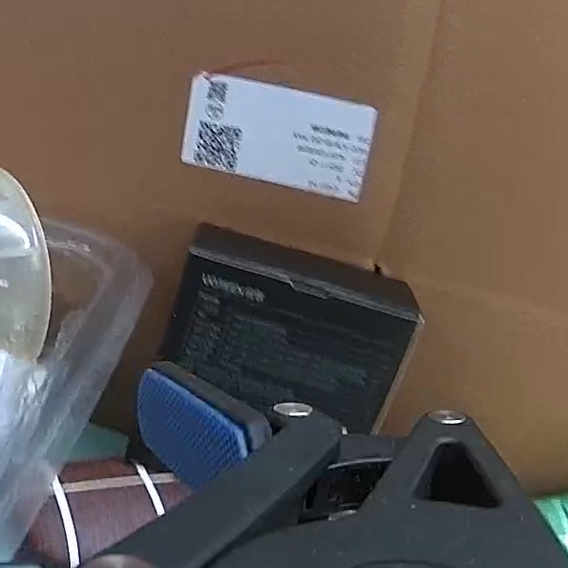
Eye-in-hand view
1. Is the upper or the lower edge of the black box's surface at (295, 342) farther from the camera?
Lower.
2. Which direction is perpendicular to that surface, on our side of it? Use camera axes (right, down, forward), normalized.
x=0.00, y=0.30, z=-0.95
